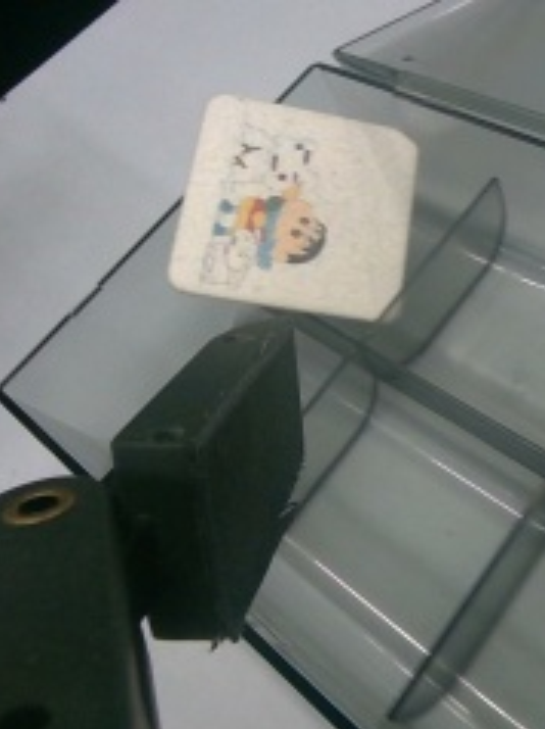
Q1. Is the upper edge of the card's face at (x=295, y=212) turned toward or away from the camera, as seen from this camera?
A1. Away from the camera.

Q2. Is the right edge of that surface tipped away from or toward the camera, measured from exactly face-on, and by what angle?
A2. Toward the camera by 2 degrees.

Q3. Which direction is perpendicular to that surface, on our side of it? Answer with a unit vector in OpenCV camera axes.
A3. x=-0.08, y=-0.26, z=-0.96

